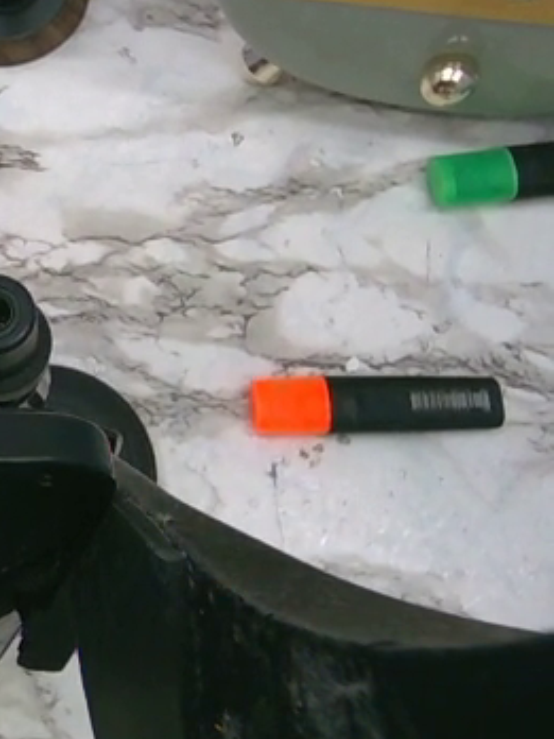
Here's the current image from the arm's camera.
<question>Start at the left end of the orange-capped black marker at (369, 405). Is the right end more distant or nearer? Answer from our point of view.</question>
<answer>More distant.</answer>
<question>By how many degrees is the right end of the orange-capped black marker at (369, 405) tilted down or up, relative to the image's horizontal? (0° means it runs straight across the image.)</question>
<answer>Down by 1°.</answer>
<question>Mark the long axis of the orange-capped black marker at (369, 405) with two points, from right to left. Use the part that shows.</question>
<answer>(503, 407) and (252, 404)</answer>
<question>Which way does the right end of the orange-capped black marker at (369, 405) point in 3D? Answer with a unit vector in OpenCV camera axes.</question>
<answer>(0.98, 0.00, 0.22)</answer>
